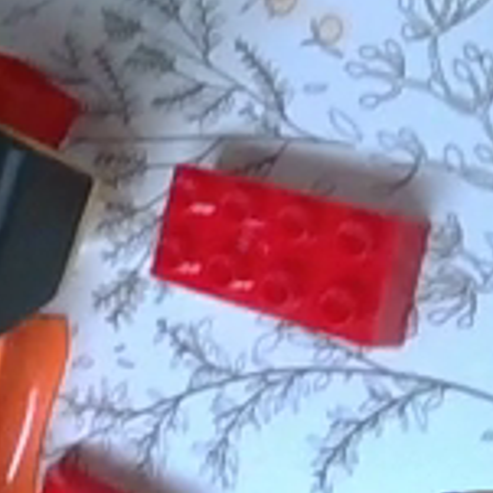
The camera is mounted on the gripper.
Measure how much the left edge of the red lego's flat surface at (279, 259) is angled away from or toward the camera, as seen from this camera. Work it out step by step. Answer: Normal (right, down, forward): [-0.48, -0.04, -0.88]
Result: Away from the camera by 27°
